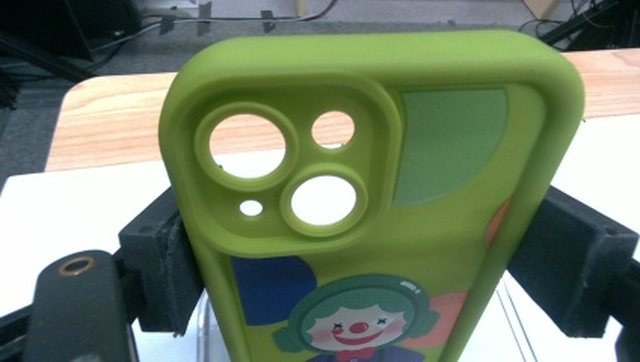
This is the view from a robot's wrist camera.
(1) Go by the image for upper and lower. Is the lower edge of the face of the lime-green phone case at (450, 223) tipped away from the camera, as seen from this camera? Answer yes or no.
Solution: Yes.
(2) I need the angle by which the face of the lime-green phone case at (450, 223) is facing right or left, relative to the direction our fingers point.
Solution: Right by 5 degrees.
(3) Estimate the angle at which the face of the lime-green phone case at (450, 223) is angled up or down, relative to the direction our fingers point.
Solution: Down by 15 degrees.
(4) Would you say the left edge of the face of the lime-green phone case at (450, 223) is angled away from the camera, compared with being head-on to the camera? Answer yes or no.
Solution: No.
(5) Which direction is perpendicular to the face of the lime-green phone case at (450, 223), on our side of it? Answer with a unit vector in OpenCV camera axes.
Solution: x=0.08, y=0.54, z=-0.84
